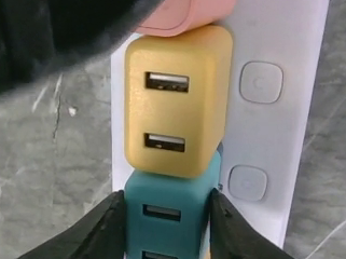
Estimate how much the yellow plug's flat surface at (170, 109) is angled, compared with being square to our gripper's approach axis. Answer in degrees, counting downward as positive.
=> -28
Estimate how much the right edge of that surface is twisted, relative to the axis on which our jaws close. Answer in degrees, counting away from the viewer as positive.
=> -9
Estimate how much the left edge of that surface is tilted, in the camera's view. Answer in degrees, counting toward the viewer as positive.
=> -12
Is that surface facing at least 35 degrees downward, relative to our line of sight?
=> No.
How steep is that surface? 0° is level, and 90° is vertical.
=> 5 degrees.
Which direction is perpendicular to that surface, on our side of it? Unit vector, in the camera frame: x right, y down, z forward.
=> x=-0.20, y=0.33, z=-0.92
